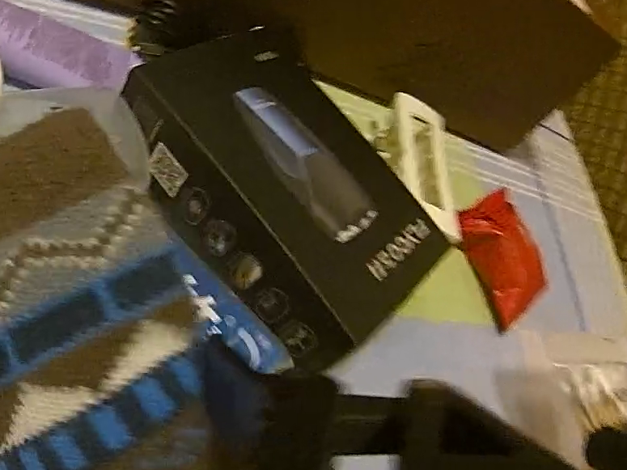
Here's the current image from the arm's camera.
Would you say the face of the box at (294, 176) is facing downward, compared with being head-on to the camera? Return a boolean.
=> False
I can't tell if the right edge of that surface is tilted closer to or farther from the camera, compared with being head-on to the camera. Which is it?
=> Farther from the camera.
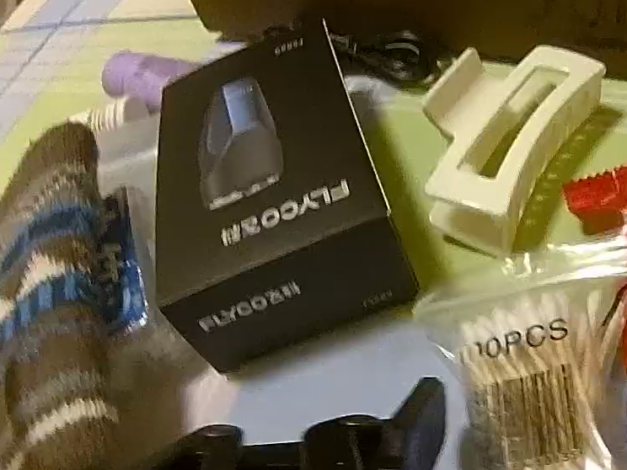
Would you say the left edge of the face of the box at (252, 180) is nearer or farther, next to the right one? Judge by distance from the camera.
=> Farther.
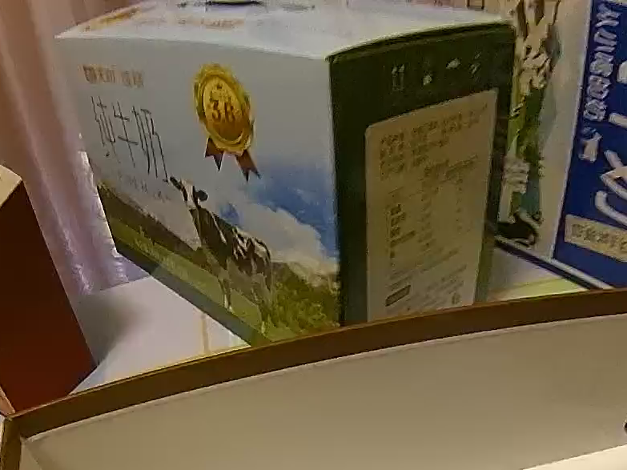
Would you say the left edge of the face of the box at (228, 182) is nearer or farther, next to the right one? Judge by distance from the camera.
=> Farther.
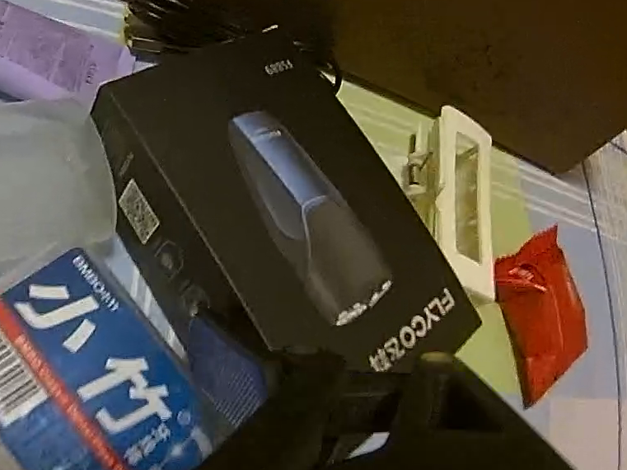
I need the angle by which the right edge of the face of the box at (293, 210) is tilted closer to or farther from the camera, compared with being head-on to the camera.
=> 32° farther from the camera.
